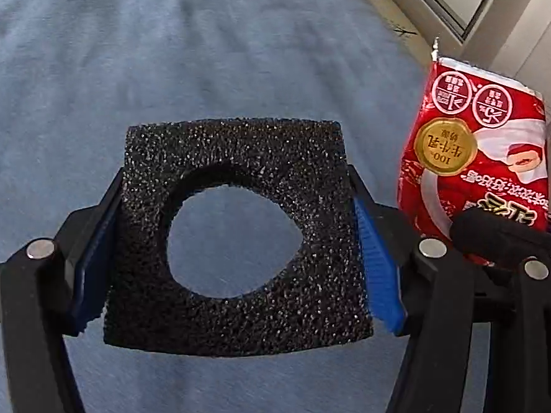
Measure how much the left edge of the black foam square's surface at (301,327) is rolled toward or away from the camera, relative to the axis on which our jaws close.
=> toward by 3°
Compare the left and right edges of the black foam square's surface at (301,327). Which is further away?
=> right
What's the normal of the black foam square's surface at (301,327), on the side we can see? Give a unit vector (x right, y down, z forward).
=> (0.15, -0.37, -0.92)
